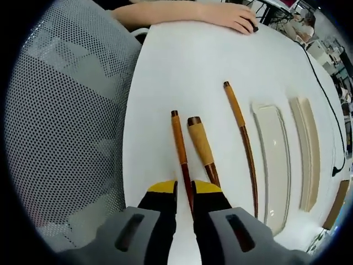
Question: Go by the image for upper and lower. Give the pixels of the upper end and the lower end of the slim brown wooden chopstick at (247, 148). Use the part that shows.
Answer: (225, 82) and (256, 217)

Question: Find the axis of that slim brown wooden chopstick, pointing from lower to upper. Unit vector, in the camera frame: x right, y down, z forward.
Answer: (-0.23, -0.96, 0.16)

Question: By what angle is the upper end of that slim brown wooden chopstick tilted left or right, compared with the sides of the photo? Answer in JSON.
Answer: {"direction": "left", "degrees": 13}

